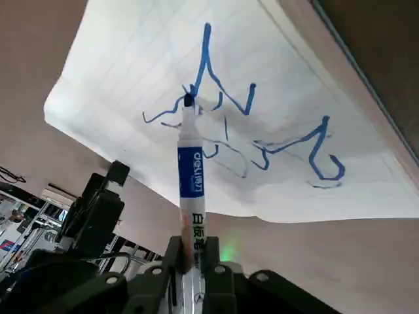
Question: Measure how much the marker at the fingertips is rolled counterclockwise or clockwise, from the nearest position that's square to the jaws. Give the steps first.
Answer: Ends: upper (x=188, y=93); lower (x=196, y=313)
Axis, lower to upper (right, down, forward): [-0.03, -1.00, -0.04]
Fingers: [0.01, -0.11, 0.99]
Result: 1 degree CCW

